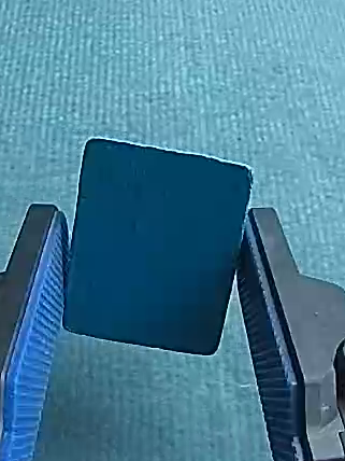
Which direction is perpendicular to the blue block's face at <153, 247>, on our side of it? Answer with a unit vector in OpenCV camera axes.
[-0.04, 0.34, -0.94]
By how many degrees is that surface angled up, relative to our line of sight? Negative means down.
-21
